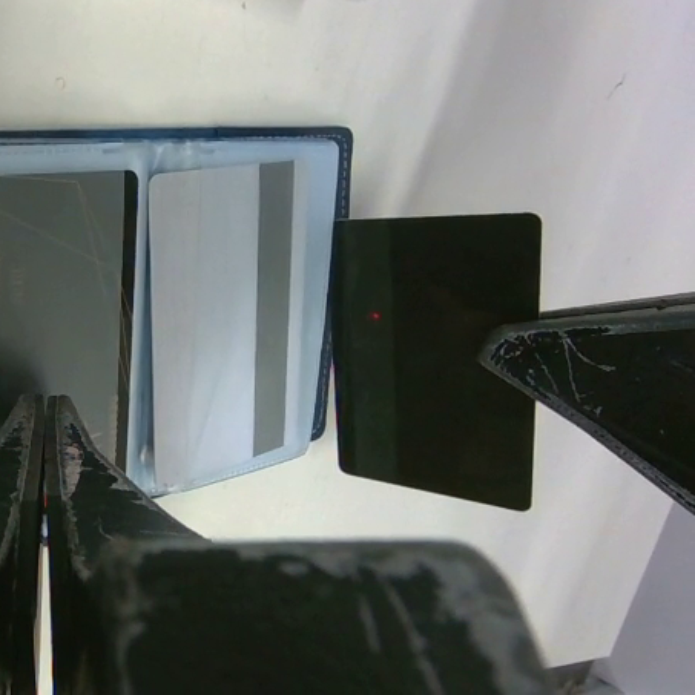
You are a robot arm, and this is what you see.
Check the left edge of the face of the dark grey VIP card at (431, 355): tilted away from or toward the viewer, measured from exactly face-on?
away from the viewer
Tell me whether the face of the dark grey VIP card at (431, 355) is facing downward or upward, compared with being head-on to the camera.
downward
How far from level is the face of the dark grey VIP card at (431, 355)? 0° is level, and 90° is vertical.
74 deg
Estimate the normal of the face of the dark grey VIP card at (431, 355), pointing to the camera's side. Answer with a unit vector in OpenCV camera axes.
[-0.33, 0.29, -0.90]
